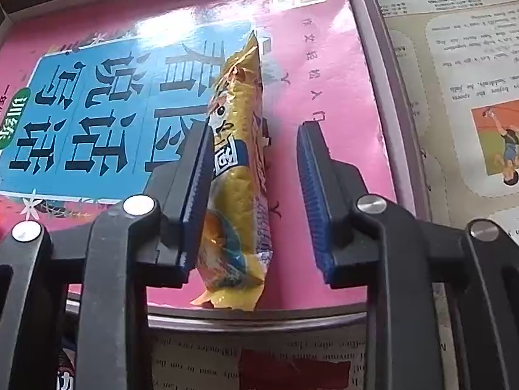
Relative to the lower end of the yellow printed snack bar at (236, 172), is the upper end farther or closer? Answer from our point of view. Farther.
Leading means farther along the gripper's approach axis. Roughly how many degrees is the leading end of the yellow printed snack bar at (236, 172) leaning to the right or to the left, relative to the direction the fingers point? Left by 2°.
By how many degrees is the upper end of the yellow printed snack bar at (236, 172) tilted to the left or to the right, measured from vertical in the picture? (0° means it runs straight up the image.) 0°.
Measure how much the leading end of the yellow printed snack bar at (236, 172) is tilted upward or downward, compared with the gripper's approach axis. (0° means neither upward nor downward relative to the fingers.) Up by 28°.
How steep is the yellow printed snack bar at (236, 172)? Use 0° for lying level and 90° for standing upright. 0°.
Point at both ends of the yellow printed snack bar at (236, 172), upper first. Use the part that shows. (238, 32) and (237, 309)
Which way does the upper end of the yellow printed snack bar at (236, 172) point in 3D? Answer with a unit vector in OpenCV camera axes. [-0.03, -0.92, 0.39]
